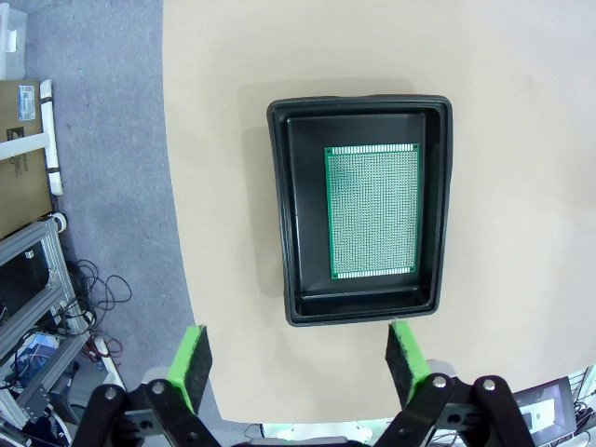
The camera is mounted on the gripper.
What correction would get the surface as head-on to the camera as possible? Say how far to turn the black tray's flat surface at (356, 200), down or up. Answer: turn it up by 16°
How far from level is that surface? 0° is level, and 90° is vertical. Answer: 0°
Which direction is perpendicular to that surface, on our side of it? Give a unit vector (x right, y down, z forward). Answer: [-0.01, 0.34, -0.94]
